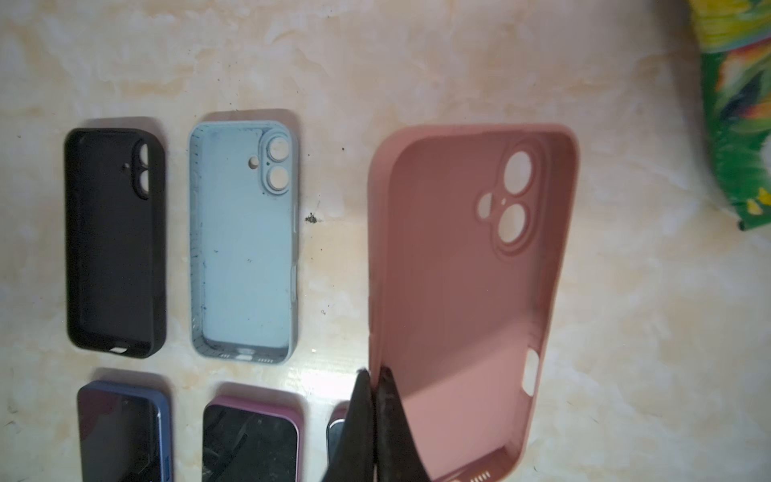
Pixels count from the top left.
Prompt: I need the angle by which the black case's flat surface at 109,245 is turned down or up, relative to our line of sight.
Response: Down by 9°.

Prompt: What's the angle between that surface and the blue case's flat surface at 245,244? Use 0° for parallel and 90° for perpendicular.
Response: 1°.

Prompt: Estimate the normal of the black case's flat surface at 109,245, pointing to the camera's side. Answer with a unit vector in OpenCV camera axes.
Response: (-0.05, 0.11, -0.99)

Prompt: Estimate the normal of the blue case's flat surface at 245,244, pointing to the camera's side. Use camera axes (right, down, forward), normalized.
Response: (-0.08, 0.10, -0.99)

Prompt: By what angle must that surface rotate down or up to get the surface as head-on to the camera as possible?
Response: Turn it up by 7°.

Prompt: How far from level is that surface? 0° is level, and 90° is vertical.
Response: 0°.

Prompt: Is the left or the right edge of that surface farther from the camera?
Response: The left edge.

